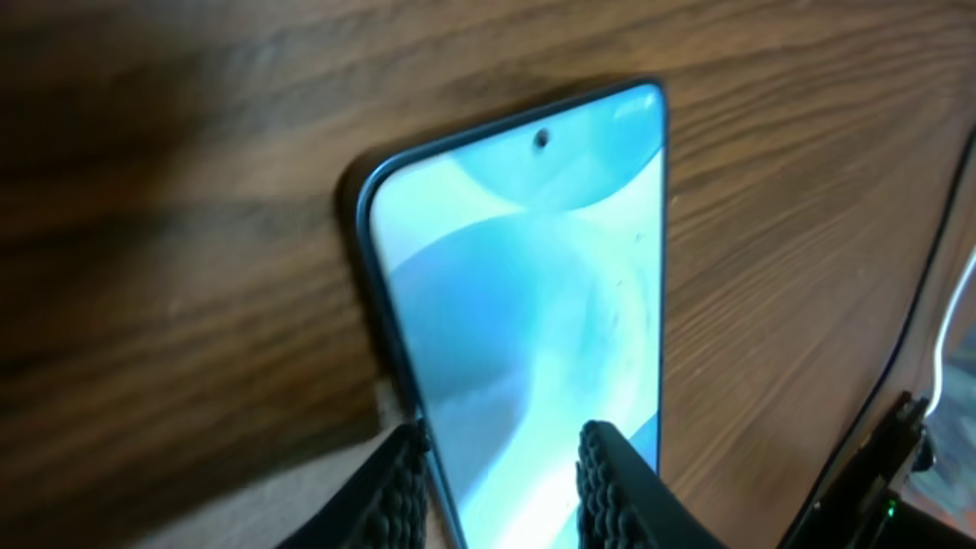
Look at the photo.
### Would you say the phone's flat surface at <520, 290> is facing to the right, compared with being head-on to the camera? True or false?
True.

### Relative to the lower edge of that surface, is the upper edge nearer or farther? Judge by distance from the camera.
Nearer.

